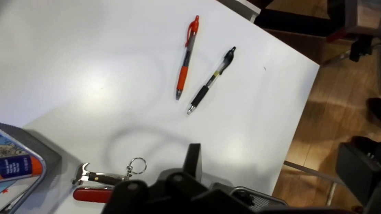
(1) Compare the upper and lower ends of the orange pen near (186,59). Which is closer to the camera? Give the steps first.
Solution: Ends: lower (177,99); upper (196,15)
Axis, upper to lower (right, down, forward): [-0.21, 0.97, -0.15]
Result: lower
